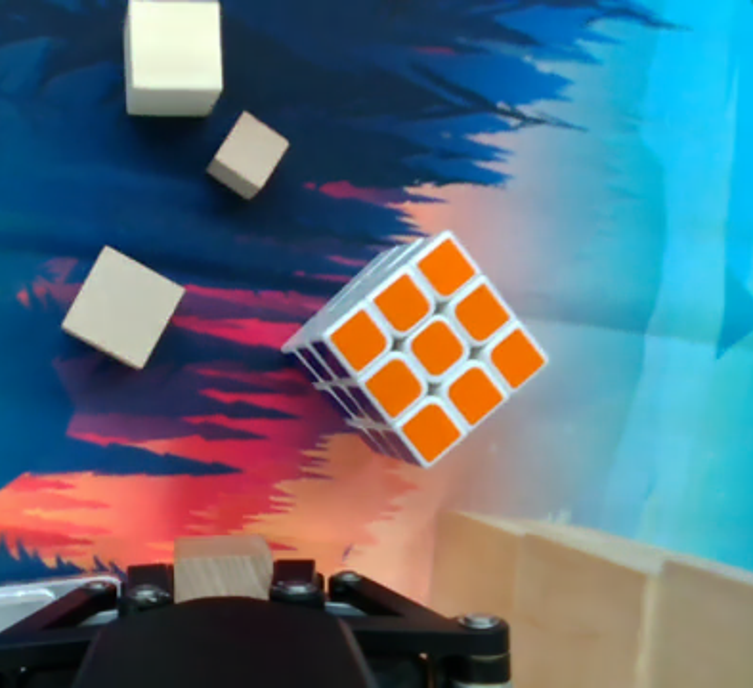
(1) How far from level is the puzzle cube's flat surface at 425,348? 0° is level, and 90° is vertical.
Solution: 1°
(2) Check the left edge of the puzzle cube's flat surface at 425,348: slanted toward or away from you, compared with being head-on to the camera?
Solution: Toward
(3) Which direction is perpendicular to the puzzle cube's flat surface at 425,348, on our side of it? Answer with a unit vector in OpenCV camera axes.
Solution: [0.33, -0.04, -0.94]
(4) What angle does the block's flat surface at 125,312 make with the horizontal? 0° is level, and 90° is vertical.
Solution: 1°
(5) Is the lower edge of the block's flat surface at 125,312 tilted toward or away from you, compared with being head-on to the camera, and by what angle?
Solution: Toward by 4°
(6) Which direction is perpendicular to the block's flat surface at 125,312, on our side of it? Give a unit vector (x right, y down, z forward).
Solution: [0.34, -0.04, -0.94]
